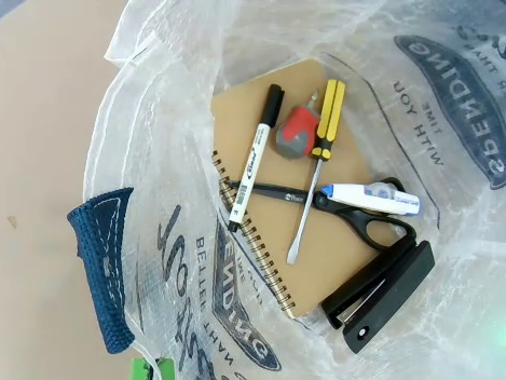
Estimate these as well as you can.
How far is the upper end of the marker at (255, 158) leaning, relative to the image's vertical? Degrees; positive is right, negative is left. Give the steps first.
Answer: Ends: upper (278, 85); lower (230, 231)
Result: 18
